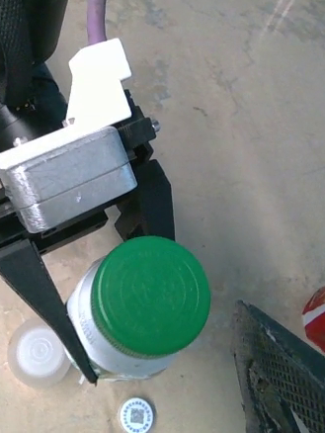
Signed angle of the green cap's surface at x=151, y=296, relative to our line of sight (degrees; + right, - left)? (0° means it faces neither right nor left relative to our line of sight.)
14
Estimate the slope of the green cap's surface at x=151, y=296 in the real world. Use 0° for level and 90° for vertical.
9°
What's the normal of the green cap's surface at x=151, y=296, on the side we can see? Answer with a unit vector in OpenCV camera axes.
(0.26, -0.27, -0.93)
